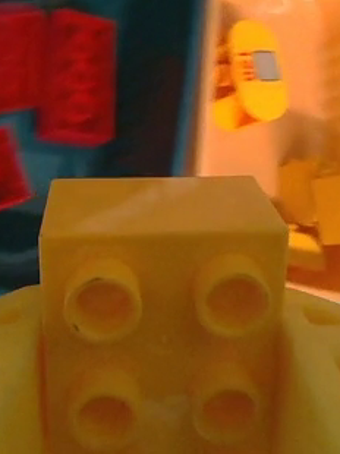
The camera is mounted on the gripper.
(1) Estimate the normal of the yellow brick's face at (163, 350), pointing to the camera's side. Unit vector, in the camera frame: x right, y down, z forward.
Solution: x=0.11, y=0.38, z=-0.92
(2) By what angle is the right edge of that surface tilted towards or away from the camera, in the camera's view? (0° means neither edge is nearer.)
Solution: 7 degrees away from the camera.
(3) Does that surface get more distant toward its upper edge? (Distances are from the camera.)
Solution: No.
